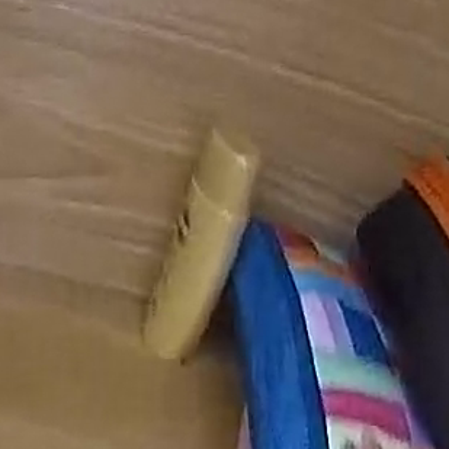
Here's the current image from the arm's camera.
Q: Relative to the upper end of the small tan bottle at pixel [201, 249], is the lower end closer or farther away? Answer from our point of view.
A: farther away
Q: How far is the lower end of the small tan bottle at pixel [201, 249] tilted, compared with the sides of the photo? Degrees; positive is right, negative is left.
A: -20
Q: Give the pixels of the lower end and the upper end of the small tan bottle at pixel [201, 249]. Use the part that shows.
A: [158, 359] and [239, 136]
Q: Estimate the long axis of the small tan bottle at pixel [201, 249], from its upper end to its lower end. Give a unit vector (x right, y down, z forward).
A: x=-0.34, y=0.85, z=0.40
